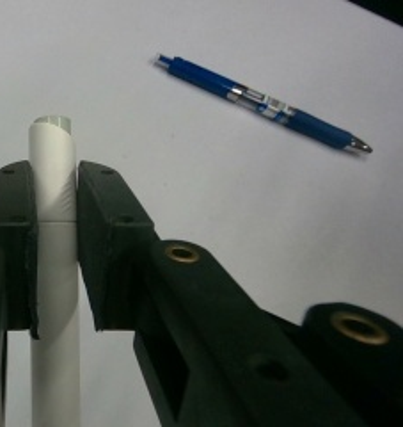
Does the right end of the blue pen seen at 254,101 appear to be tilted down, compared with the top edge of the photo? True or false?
true
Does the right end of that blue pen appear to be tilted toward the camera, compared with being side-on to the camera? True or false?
false
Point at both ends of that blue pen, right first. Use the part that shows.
370,153 and 157,57
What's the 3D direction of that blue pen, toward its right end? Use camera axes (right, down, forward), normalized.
(0.85, 0.45, 0.26)
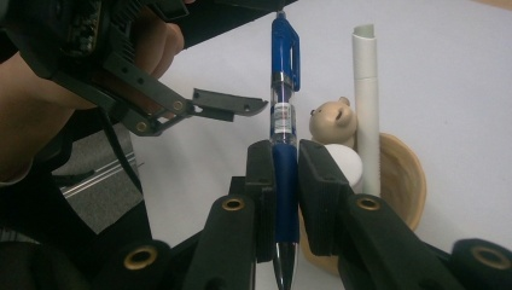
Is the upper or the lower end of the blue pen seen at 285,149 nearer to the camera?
the lower end
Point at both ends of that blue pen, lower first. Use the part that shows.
287,289 and 283,11
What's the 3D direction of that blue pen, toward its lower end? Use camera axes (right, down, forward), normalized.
(-0.03, 0.92, -0.40)
